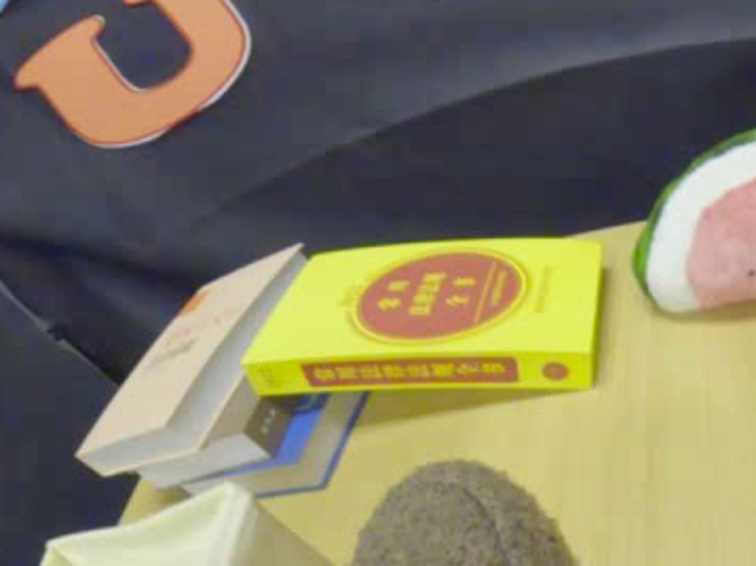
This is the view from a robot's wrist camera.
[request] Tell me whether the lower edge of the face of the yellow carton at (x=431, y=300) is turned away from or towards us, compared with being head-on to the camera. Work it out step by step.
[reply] Normal (right, down, forward): x=-0.25, y=-0.81, z=-0.53
Result: towards
